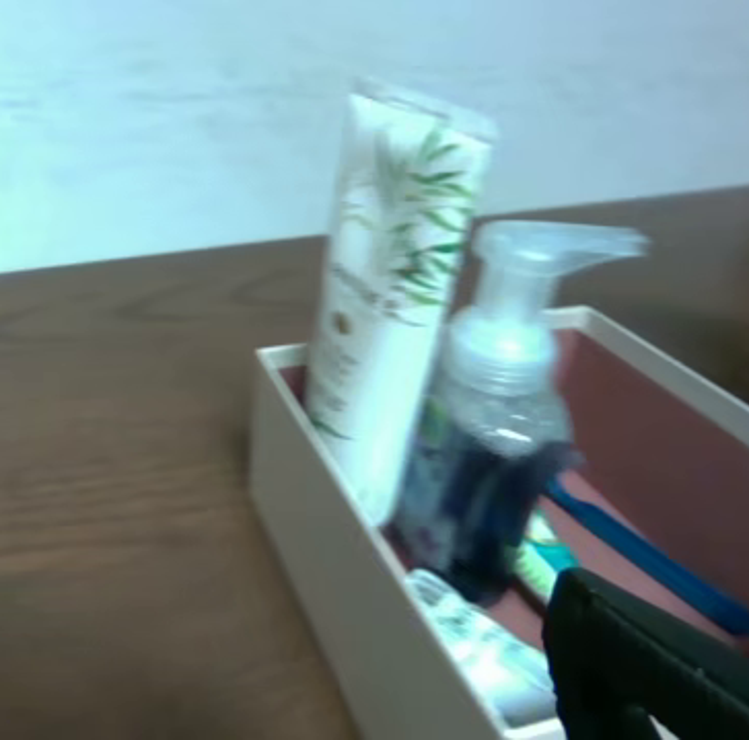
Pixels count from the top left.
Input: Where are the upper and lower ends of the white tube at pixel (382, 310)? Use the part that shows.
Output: (426, 86) and (342, 518)
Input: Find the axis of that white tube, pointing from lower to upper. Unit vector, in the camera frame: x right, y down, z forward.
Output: (0.17, -0.86, -0.48)
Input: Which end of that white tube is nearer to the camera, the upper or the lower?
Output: Upper.
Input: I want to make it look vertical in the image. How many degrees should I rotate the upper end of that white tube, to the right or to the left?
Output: Turn it left by 11°.
